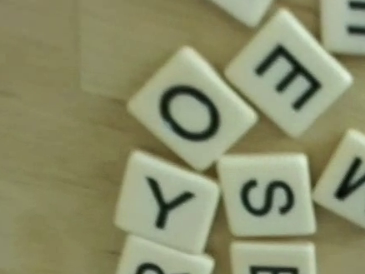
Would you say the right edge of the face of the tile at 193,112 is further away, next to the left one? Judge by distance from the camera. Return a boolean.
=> false
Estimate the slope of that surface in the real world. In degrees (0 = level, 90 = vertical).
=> 1 degree
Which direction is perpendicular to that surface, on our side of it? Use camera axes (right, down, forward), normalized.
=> x=-0.28, y=0.26, z=-0.92
